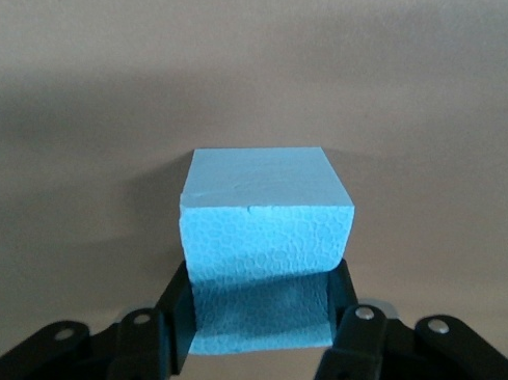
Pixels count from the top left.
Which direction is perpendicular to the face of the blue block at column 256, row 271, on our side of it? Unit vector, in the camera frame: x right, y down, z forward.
(0.03, 0.47, -0.88)
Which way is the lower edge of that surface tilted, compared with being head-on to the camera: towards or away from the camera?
away
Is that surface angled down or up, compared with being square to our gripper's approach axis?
down
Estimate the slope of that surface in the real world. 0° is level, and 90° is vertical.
4 deg
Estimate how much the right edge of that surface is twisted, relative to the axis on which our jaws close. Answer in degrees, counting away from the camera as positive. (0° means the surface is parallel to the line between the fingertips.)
6
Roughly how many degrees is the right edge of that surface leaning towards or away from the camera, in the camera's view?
3 deg away
